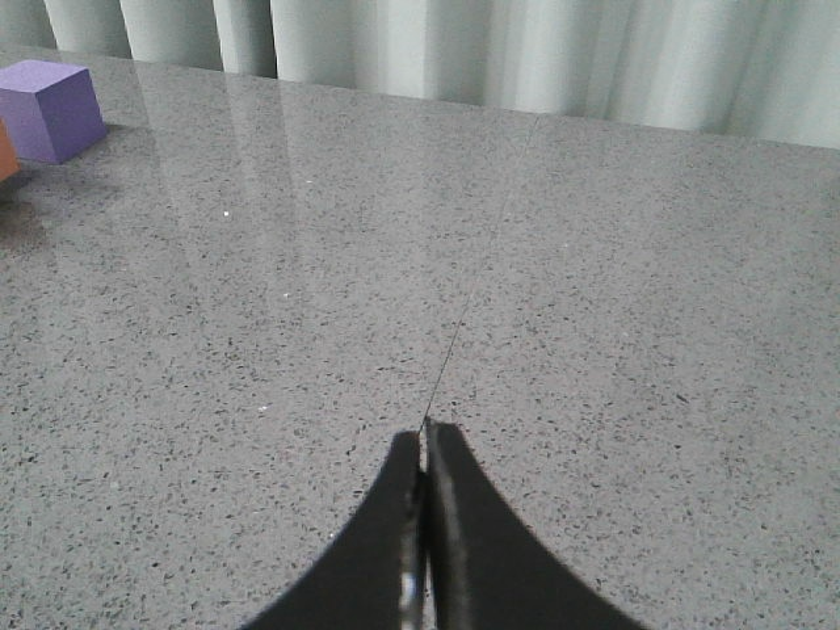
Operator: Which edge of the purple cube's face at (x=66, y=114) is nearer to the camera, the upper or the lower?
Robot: upper
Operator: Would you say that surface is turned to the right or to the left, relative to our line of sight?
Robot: right
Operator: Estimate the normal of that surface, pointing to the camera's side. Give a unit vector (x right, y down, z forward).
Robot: [0.96, 0.21, -0.19]
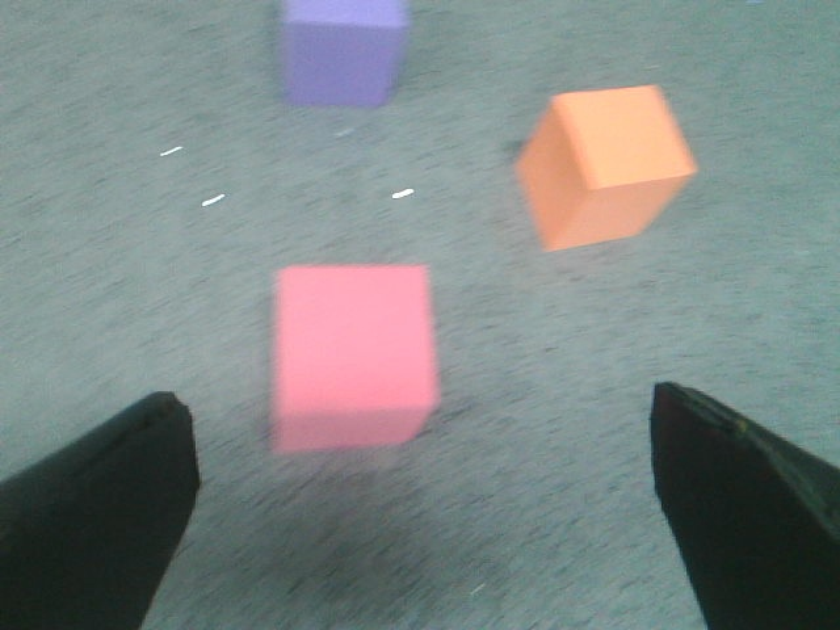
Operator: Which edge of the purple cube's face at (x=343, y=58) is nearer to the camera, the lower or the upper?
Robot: upper
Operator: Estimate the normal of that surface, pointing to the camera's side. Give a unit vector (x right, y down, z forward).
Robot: [0.16, 0.91, -0.38]
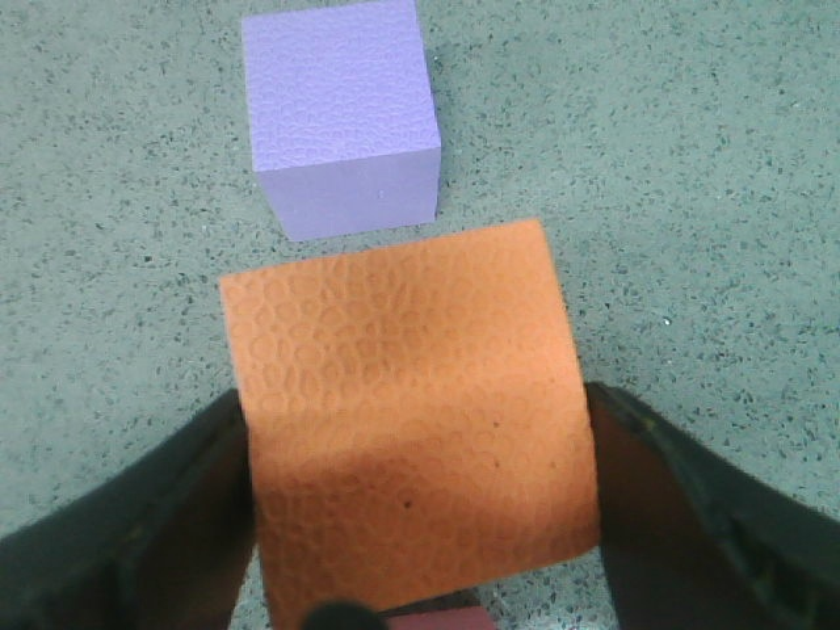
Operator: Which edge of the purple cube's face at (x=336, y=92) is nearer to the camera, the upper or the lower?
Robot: lower
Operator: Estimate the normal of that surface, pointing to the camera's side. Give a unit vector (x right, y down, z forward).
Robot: [-0.01, -0.29, -0.96]
